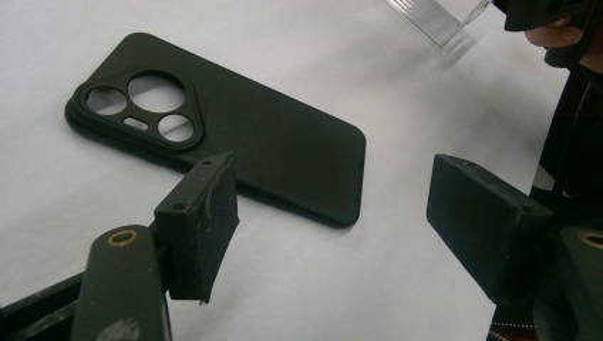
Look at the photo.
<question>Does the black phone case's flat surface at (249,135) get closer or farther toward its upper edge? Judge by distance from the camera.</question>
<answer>Farther</answer>
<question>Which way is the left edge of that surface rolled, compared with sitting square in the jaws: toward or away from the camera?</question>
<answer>Toward</answer>
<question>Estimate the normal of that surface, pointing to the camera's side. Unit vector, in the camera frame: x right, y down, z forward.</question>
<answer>[0.39, -0.46, -0.80]</answer>
